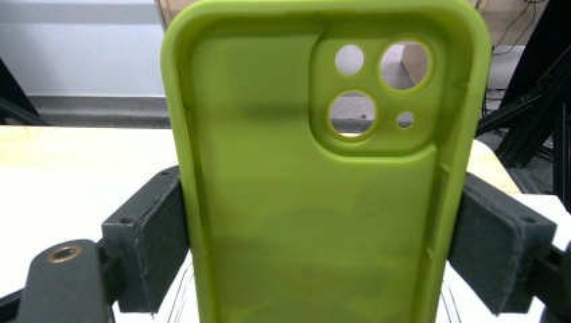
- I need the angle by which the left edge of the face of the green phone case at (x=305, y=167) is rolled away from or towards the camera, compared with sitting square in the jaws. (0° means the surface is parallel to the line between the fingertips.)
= away by 3°
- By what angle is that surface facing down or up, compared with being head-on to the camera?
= down by 20°
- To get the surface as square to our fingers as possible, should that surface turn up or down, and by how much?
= turn it up by 1°
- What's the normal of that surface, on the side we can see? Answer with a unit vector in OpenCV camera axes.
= x=-0.04, y=0.32, z=-0.95
